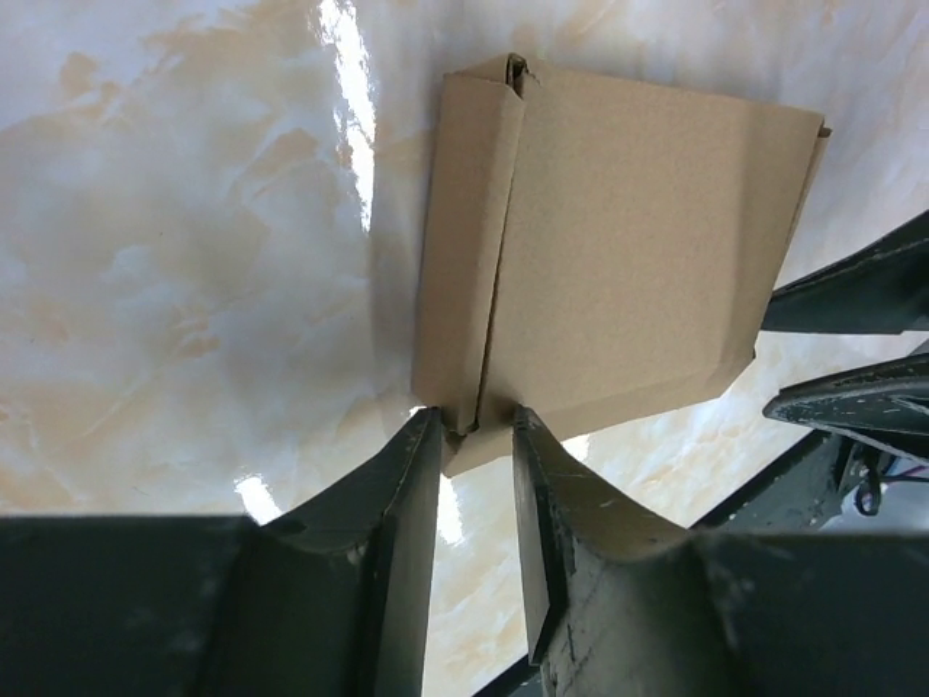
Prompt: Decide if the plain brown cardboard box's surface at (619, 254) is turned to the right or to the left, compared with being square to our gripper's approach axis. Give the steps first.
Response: Normal (right, down, forward): [0.52, 0.41, -0.75]
Fingers: [0.02, -0.76, 0.65]
Result: right

